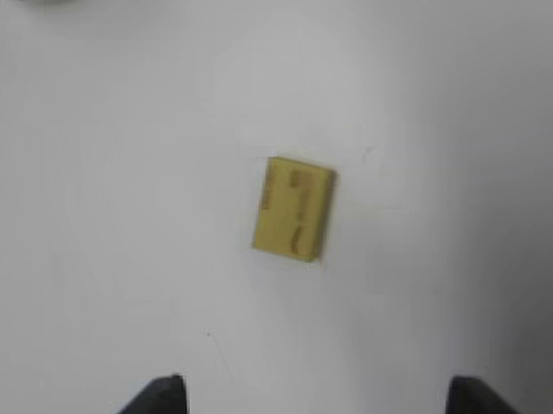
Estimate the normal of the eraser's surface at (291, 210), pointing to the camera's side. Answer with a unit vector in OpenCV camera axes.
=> [-0.27, 0.06, -0.96]
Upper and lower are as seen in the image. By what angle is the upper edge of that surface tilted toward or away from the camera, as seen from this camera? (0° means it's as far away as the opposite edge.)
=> Toward the camera by 4 degrees.
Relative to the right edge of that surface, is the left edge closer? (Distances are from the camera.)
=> No.
